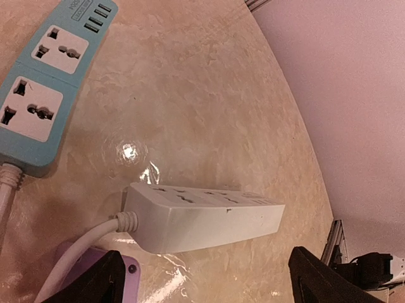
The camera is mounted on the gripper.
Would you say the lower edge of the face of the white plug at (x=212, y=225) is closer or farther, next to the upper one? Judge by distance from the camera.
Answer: farther
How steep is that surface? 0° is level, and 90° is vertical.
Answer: 22 degrees
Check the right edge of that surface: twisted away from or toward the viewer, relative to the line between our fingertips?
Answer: away
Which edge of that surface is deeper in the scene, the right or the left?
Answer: right
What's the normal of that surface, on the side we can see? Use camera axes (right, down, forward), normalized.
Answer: x=0.70, y=0.12, z=-0.70
